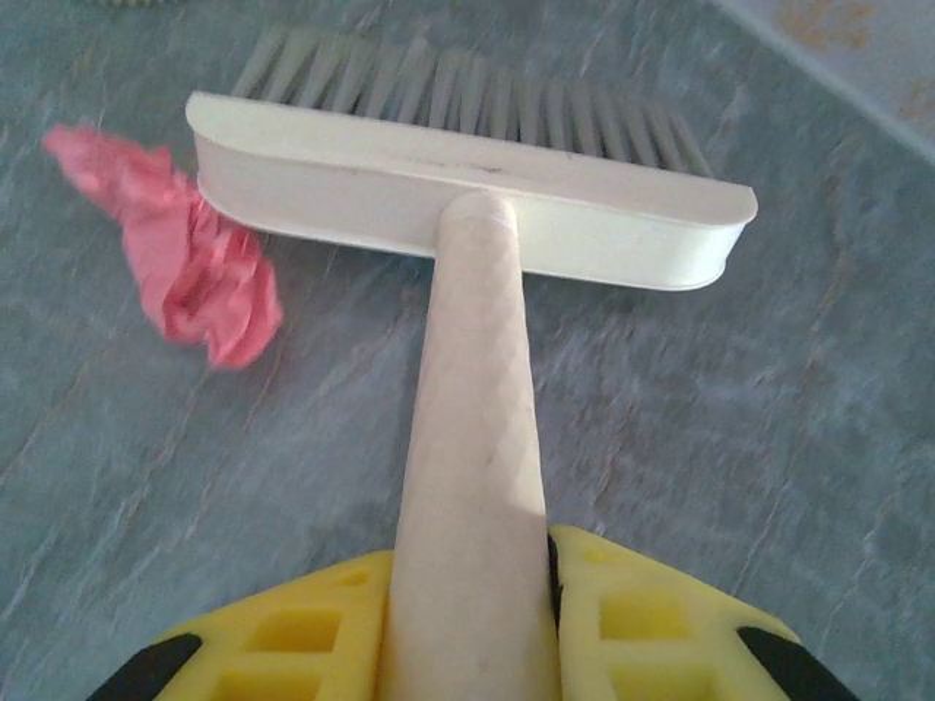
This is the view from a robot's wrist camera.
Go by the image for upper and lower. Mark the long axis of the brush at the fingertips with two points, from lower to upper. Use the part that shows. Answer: (476, 700) and (473, 190)
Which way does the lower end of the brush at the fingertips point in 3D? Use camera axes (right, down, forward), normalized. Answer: x=0.00, y=0.69, z=-0.73
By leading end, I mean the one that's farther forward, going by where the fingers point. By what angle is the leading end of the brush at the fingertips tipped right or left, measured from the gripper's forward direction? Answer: 0 deg.
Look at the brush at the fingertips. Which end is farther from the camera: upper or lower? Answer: Upper.
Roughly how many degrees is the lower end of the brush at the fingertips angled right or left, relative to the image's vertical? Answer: 0 deg.
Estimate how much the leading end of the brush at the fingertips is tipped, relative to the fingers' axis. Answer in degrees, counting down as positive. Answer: -18
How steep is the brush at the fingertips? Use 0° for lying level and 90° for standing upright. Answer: 28 deg.
